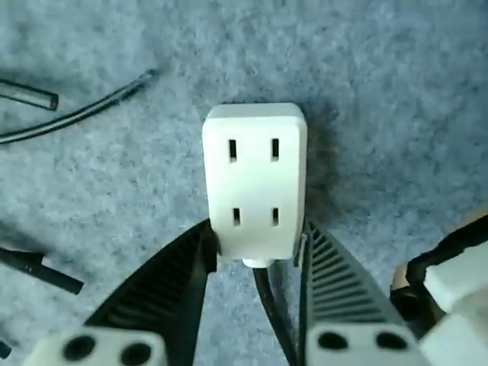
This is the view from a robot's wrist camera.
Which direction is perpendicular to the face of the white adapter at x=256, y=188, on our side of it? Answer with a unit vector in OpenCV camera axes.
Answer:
[-0.09, 0.45, -0.89]
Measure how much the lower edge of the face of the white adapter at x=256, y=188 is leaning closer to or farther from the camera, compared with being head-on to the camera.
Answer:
farther from the camera by 28°
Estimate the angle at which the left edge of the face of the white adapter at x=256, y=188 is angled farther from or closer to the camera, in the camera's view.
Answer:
farther from the camera by 4°
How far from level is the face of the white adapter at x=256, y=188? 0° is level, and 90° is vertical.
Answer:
4°
